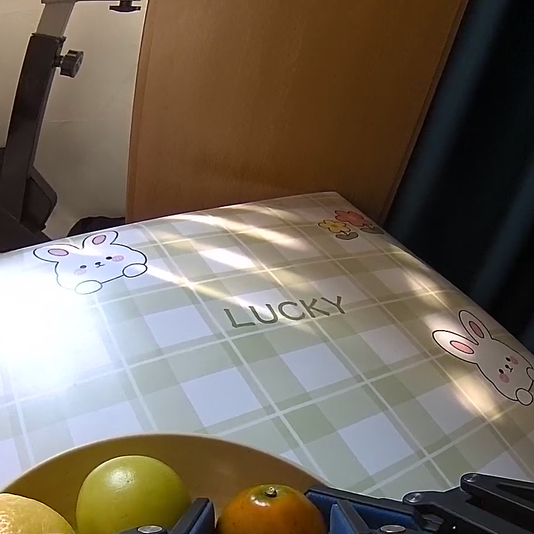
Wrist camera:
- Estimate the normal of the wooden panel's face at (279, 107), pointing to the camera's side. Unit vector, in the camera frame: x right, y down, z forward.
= x=0.05, y=0.56, z=-0.82
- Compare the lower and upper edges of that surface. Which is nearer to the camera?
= The upper edge.
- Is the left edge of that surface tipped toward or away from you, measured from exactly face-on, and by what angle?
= Toward me by 4°.
